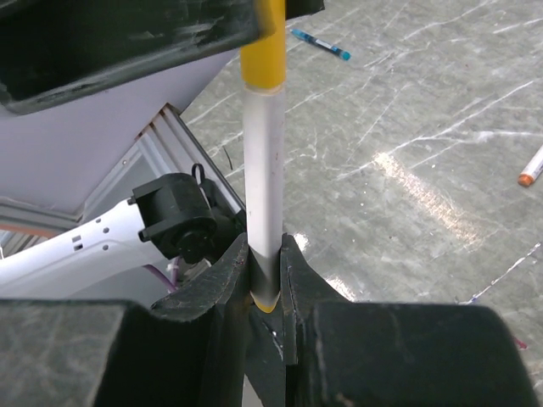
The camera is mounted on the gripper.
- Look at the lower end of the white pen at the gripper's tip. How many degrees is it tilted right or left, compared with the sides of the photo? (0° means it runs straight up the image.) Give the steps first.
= Ends: lower 267,311; upper 262,0
Result: 1 deg right
